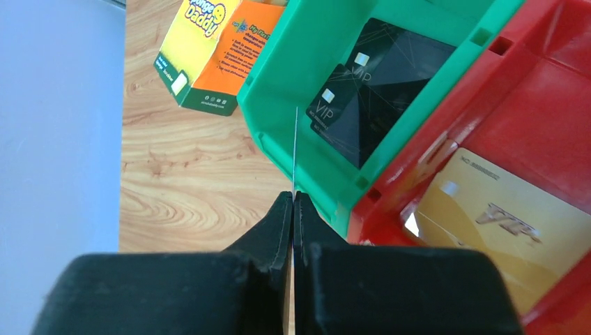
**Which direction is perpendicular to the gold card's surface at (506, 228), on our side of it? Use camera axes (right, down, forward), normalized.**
(-0.57, 0.00, -0.82)

